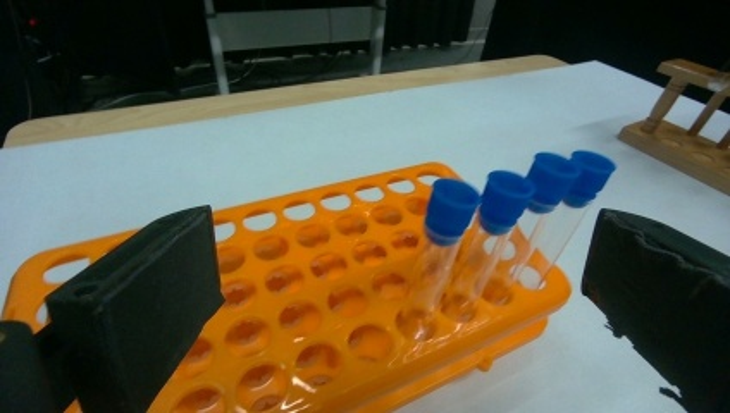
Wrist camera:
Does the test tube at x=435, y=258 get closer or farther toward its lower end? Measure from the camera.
Farther
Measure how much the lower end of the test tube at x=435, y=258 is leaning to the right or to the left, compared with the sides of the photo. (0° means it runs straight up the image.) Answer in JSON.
{"direction": "left", "degrees": 17}
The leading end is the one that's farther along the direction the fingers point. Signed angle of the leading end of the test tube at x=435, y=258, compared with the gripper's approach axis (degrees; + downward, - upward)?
63
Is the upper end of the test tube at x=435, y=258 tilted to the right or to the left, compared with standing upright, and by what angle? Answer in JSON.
{"direction": "none", "degrees": 0}
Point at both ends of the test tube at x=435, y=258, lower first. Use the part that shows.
x=411, y=338 and x=459, y=180
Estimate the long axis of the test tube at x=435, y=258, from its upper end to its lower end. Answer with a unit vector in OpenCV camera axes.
(-0.06, 0.72, 0.70)
